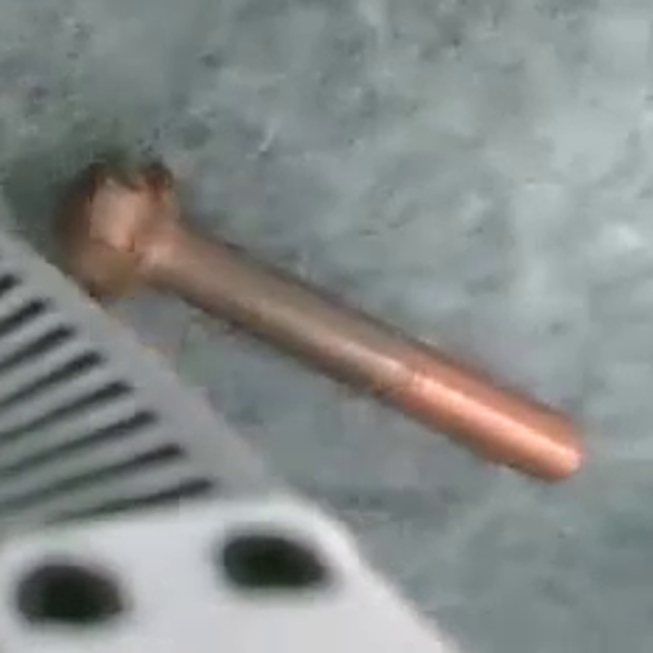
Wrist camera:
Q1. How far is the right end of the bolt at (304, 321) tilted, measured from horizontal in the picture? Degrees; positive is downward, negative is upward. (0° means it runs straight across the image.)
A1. 27

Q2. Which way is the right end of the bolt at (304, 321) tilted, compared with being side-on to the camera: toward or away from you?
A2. away

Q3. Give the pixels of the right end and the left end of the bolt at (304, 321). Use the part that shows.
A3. (581, 464) and (69, 198)

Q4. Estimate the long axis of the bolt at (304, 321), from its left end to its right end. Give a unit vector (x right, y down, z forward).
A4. x=0.82, y=0.41, z=0.40

